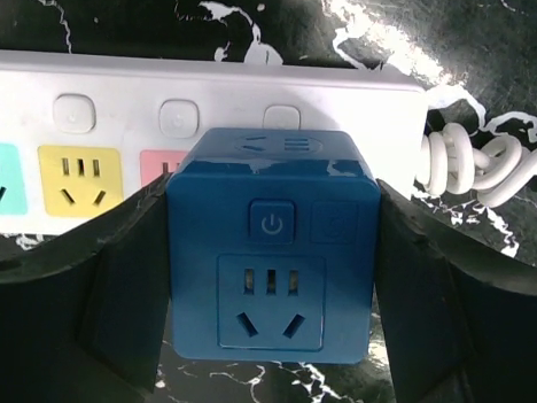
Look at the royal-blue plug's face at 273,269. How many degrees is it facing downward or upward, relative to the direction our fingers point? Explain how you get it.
Normal (right, down, forward): [-0.02, 0.33, -0.95]
Fingers: [0.02, -0.85, 0.52]
Result: 39 degrees up
